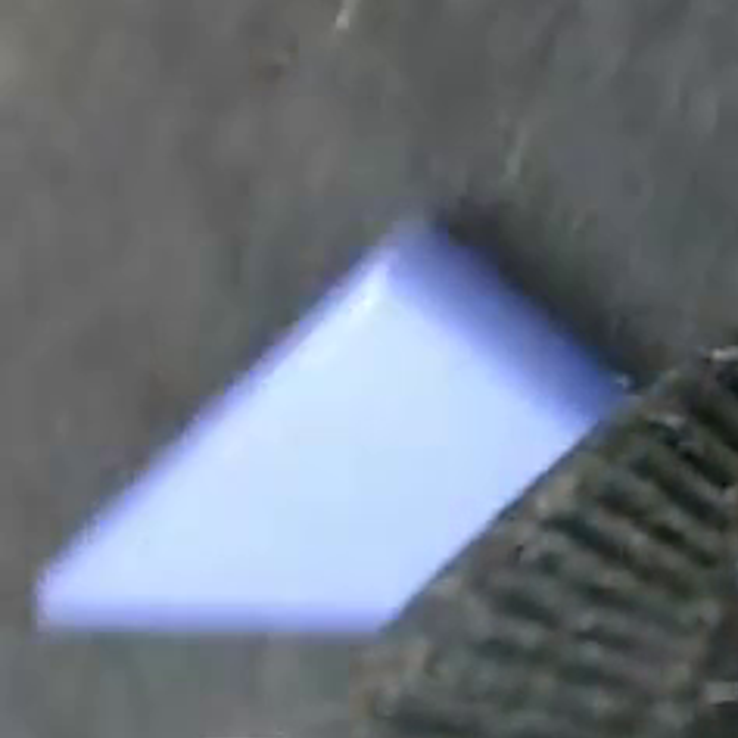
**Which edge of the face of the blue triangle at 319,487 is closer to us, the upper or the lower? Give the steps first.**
Normal (right, down, forward): x=-0.35, y=0.52, z=-0.78
Result: The upper edge.

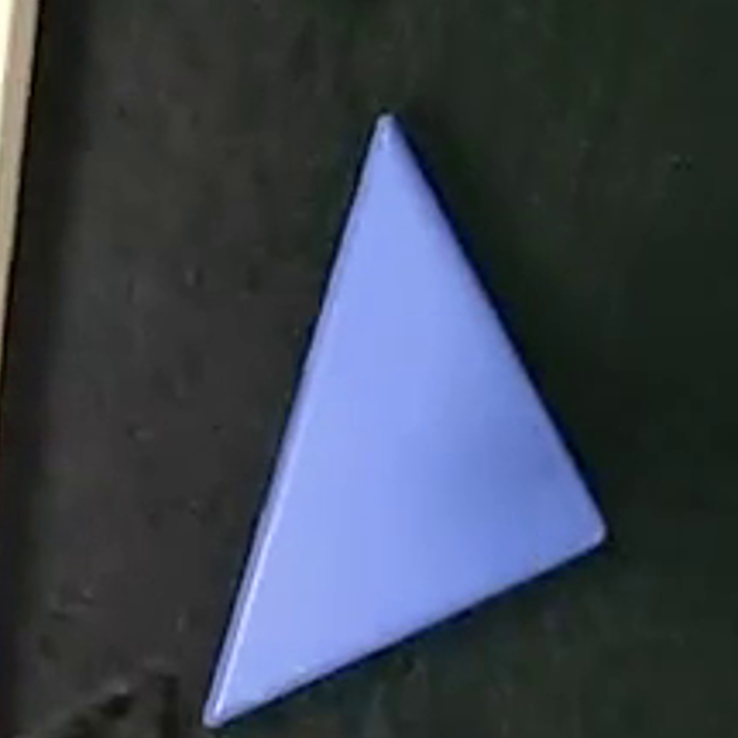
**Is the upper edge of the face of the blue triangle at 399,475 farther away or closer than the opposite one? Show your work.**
Normal (right, down, forward): x=-0.02, y=0.15, z=-0.99
Result: Closer.

